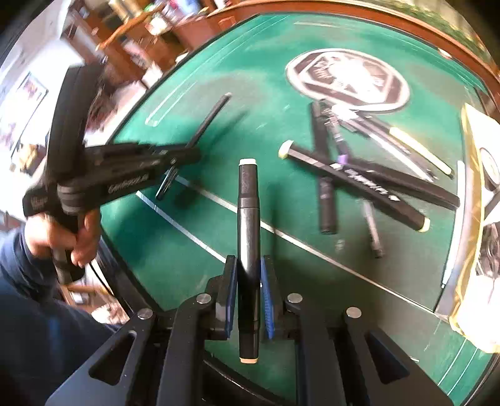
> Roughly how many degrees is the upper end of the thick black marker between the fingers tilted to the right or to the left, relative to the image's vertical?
1 degree left
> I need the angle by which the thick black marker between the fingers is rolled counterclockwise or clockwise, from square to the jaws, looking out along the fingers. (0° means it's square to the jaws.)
1 degree CCW
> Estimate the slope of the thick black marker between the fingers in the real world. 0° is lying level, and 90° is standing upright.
7 degrees
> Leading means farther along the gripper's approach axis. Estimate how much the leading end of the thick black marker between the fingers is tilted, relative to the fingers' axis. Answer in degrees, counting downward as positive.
-62
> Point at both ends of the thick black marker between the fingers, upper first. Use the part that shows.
(247, 158) and (250, 363)
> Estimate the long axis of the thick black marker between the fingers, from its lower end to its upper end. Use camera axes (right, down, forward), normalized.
x=-0.02, y=-0.96, z=0.27
